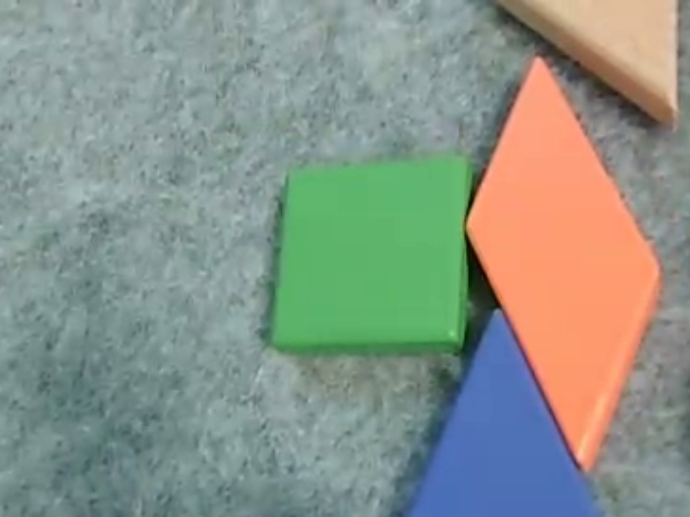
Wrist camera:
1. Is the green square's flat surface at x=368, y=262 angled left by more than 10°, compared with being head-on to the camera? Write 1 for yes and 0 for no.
1
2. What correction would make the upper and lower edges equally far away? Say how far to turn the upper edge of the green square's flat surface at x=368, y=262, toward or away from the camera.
turn it toward the camera by 24°
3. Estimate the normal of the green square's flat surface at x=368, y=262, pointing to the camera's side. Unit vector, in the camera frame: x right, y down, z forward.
[-0.36, -0.39, -0.85]
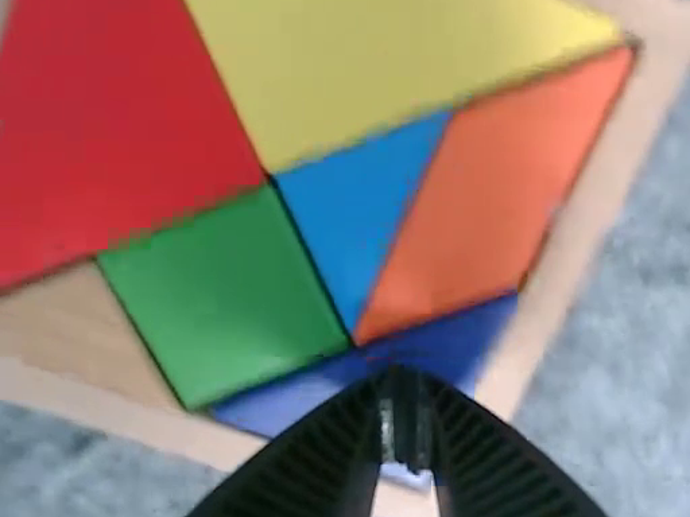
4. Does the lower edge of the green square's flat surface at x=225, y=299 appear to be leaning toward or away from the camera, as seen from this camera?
away
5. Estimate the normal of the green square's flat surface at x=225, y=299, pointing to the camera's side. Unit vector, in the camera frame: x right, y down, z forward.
[-0.08, 0.24, -0.97]
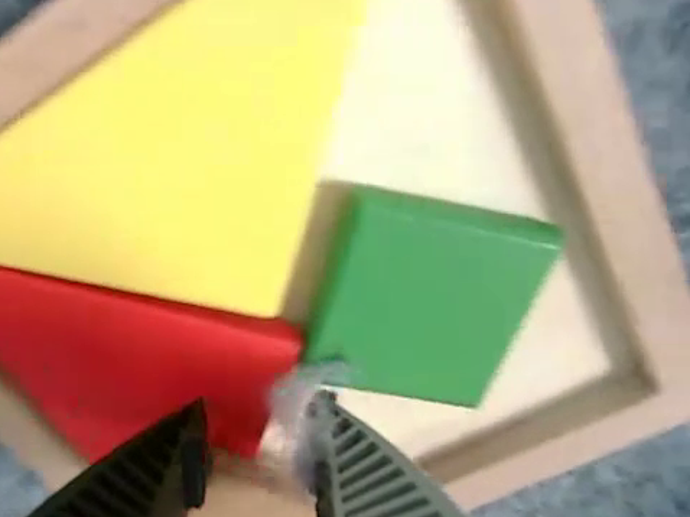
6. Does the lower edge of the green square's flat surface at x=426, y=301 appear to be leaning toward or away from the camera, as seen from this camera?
away
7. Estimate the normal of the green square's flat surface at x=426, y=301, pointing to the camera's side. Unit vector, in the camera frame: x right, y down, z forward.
[0.14, 0.41, -0.90]
